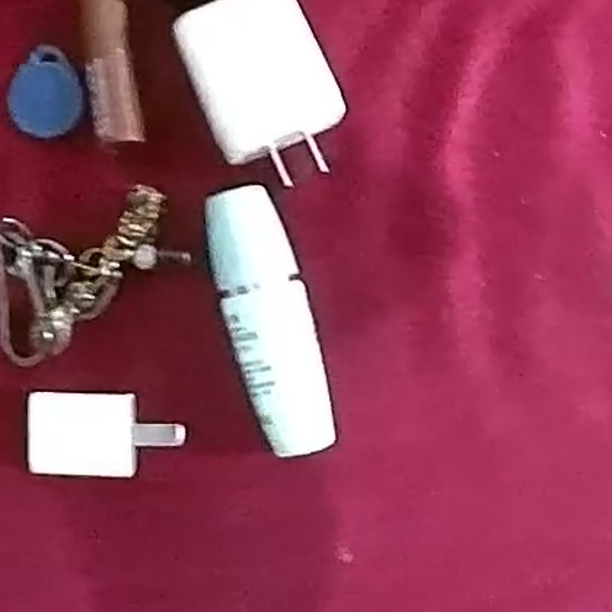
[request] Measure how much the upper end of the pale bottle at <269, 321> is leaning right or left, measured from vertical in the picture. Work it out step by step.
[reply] Ends: upper <234, 188>; lower <306, 454>
Result: 15° left
